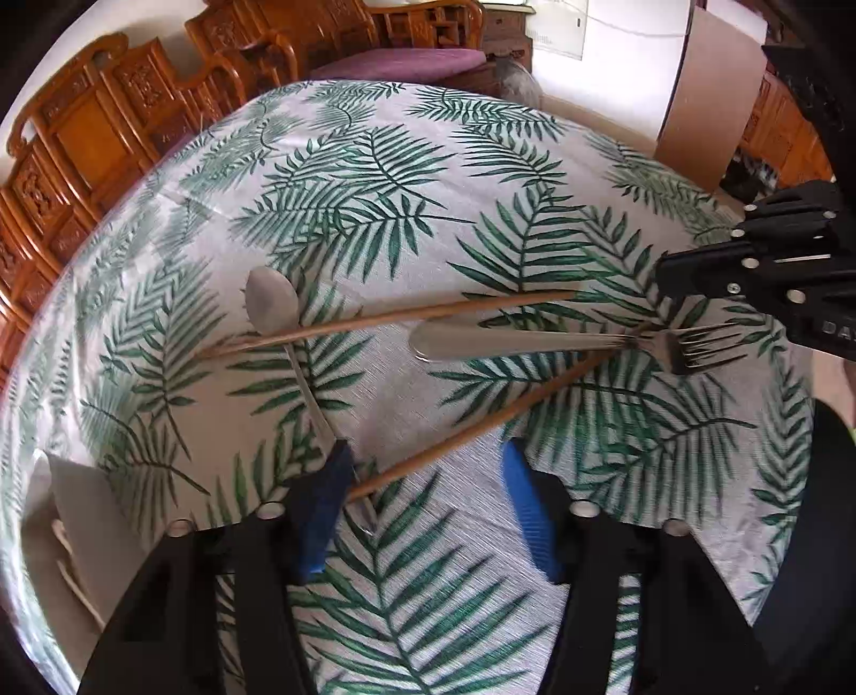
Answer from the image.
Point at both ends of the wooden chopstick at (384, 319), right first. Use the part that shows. (574, 293) and (197, 356)
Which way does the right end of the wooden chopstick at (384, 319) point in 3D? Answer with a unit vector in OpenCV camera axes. x=0.99, y=-0.15, z=0.00
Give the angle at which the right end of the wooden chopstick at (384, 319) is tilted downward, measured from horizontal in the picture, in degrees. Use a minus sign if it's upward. -9
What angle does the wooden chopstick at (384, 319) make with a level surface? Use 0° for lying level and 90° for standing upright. 0°.
